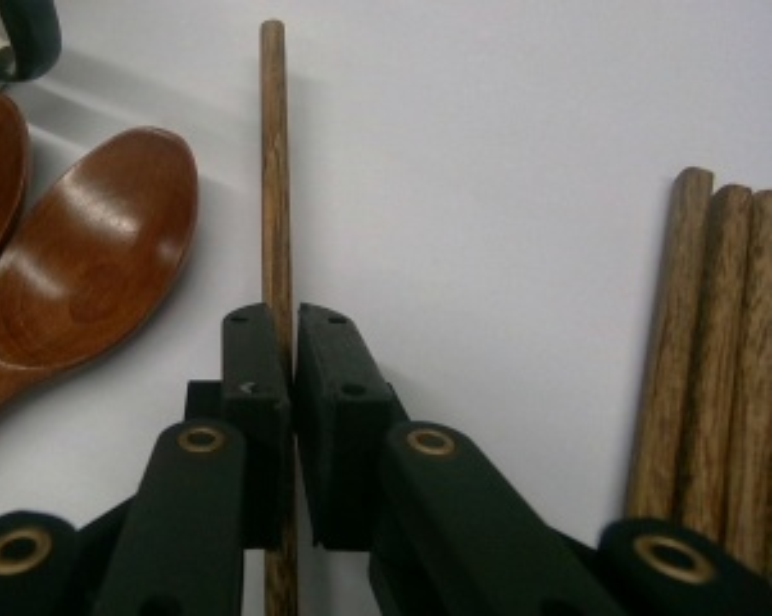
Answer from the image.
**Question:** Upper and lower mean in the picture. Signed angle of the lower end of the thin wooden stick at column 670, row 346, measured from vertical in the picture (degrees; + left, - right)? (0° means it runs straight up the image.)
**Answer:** 8

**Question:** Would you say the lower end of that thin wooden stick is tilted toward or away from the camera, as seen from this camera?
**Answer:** toward

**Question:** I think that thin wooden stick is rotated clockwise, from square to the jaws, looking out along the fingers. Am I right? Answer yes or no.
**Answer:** yes

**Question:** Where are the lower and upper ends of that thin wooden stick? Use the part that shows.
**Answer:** column 646, row 520 and column 695, row 170

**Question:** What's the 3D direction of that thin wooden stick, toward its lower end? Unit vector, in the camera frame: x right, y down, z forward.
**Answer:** [-0.31, 0.80, -0.51]

